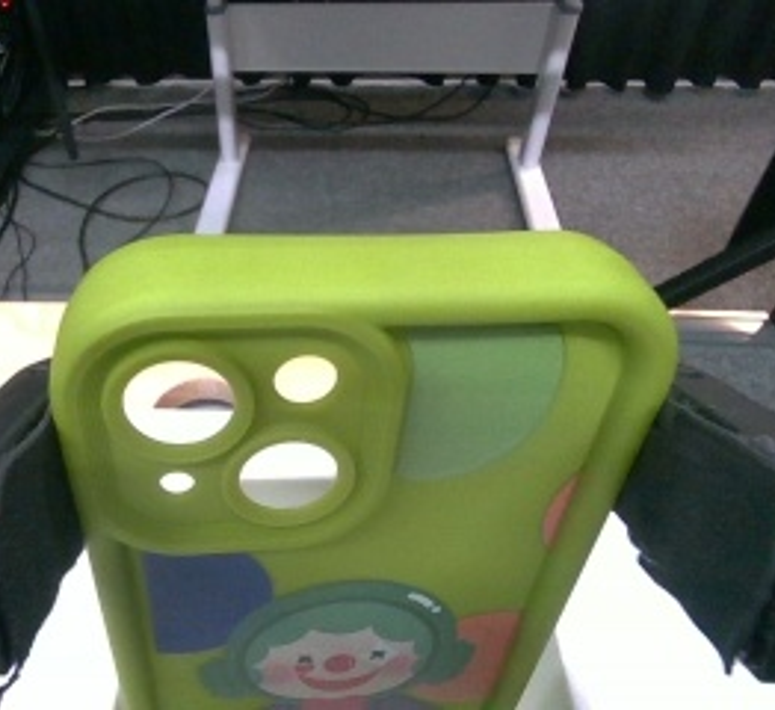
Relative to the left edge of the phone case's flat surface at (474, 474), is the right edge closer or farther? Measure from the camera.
farther

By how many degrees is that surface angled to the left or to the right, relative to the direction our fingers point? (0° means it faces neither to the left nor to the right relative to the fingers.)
4° to the right

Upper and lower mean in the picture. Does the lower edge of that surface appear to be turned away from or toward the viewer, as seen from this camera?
away from the viewer

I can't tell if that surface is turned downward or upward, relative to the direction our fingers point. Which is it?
downward

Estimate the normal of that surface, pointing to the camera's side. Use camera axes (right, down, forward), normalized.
(0.19, 0.52, -0.83)

